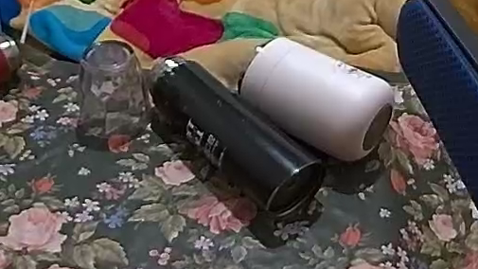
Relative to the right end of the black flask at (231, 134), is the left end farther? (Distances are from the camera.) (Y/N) Y
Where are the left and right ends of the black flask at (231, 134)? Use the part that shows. (154, 66) and (309, 199)
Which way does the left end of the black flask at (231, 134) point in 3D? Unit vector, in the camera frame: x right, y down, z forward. (-0.62, -0.55, 0.56)
